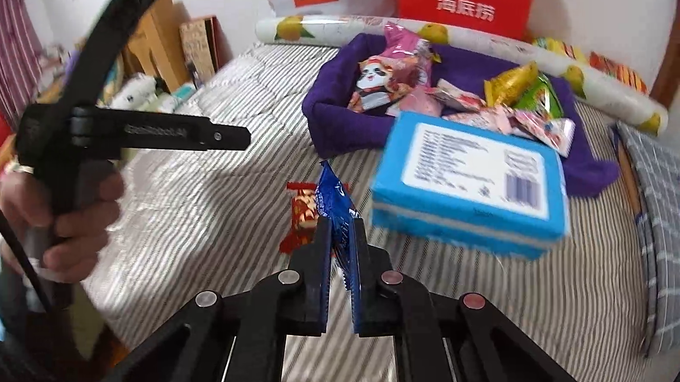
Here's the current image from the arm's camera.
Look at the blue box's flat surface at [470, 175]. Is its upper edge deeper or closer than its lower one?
Deeper.
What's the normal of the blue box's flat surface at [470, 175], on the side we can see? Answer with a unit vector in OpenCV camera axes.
x=-0.10, y=-0.53, z=-0.84
